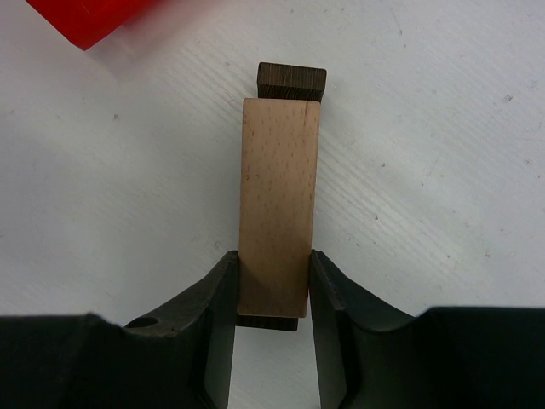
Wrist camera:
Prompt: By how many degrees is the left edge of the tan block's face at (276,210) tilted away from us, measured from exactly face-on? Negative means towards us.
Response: 0

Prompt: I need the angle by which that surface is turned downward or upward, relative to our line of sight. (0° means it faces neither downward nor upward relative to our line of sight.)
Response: 7 degrees downward

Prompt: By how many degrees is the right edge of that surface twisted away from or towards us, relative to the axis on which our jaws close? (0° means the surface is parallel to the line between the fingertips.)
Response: 1 degree away from us

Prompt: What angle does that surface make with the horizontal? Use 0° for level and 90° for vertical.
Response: 3 degrees

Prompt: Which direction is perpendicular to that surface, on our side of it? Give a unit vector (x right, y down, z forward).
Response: x=-0.01, y=0.10, z=-0.99

